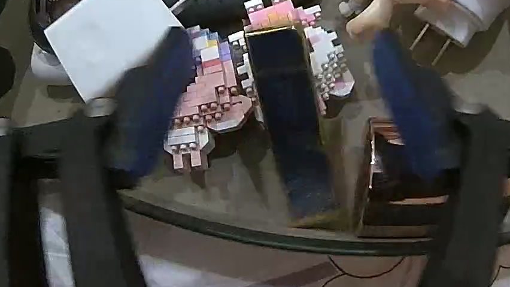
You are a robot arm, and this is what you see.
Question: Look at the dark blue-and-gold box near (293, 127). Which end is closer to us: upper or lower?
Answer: Upper.

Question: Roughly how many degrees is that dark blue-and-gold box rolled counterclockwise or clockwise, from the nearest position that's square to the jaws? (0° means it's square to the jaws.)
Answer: CCW by 15 deg.

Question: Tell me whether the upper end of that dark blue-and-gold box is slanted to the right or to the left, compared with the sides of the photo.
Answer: Left.

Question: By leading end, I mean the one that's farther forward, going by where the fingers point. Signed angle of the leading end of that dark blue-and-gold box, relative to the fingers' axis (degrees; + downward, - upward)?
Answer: -55

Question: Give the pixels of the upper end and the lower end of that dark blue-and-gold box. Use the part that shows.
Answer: (270, 28) and (316, 225)

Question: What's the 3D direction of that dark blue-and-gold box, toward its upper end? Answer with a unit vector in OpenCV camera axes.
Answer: (-0.21, -0.96, -0.18)

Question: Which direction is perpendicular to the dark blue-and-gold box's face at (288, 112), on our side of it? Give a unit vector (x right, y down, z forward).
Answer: (-0.10, 0.21, -0.97)

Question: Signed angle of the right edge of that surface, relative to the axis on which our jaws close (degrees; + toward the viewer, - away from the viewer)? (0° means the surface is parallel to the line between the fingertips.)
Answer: 2

